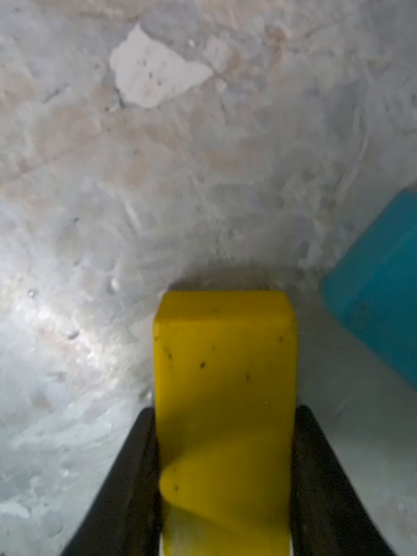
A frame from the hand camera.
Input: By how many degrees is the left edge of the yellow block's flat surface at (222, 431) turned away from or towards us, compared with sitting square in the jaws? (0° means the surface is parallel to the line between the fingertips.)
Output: 0°.
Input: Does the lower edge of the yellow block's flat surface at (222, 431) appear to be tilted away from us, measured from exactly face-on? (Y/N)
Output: Y
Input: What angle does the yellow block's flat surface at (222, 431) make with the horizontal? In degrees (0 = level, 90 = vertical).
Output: 6°.
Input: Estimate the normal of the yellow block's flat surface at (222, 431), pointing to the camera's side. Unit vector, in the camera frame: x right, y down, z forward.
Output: [-0.01, 0.28, -0.96]
